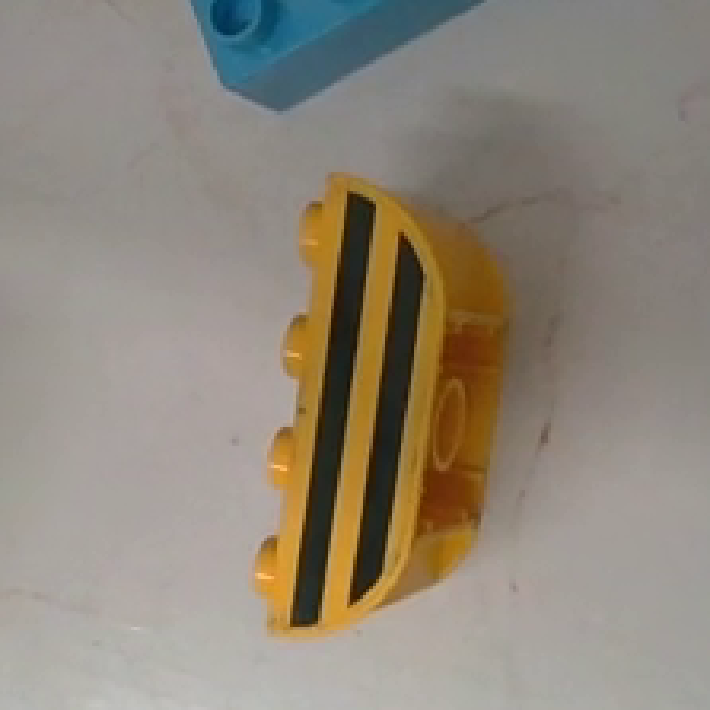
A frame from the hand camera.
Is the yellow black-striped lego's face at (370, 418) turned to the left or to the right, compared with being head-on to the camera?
left
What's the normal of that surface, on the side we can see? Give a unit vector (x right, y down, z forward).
(-0.37, -0.02, -0.93)
